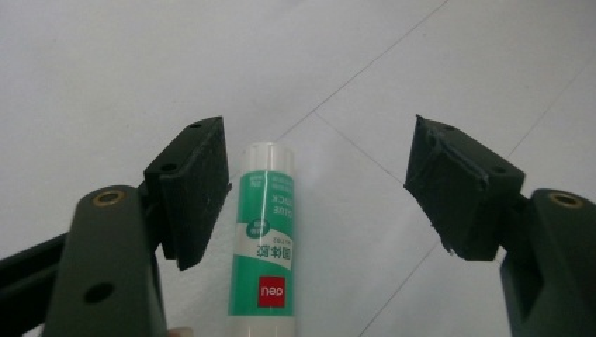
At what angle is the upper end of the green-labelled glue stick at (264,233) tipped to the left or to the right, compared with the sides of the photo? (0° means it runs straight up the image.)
3 degrees to the right
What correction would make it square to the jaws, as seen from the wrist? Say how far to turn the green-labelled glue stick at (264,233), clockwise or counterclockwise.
0 degrees
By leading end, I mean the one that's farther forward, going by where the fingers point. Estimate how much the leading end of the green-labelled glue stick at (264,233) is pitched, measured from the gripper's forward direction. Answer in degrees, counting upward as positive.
46
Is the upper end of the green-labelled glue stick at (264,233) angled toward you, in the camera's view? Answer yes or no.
No
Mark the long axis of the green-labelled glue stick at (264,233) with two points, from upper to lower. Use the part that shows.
(268,142) and (260,336)
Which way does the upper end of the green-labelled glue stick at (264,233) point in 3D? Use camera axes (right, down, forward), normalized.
[0.00, -0.90, 0.44]
